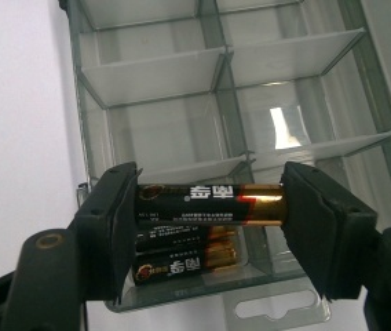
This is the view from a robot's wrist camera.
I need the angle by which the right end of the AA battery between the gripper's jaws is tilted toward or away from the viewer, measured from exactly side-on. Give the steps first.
Ends: right (286, 207); left (135, 204)
Axis, left to right (right, down, forward): [1.00, 0.02, 0.04]
Result: 5° away from the viewer
